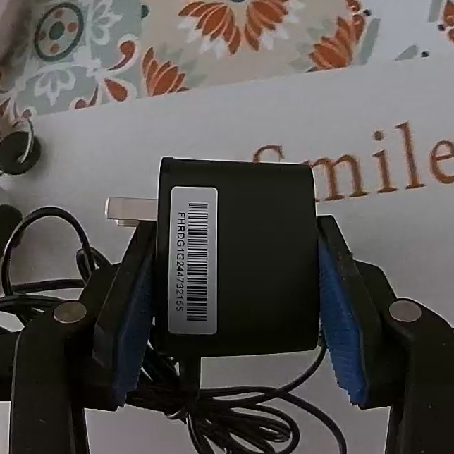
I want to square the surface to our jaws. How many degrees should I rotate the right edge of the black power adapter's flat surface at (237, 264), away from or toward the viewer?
Turn it 3 degrees toward the viewer
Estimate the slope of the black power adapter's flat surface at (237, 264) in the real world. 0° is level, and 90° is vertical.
16 degrees
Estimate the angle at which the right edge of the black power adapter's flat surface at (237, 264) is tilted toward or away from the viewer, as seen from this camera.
4 degrees away from the viewer
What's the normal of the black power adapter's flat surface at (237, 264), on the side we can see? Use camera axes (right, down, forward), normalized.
x=0.04, y=-0.14, z=-0.99
